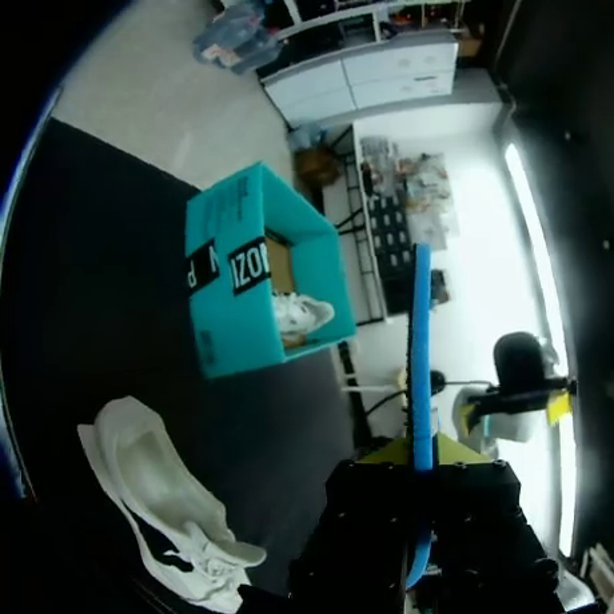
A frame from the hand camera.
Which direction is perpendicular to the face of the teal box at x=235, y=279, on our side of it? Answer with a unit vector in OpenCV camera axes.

[-0.41, 0.01, -0.91]

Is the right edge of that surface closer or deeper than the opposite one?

closer

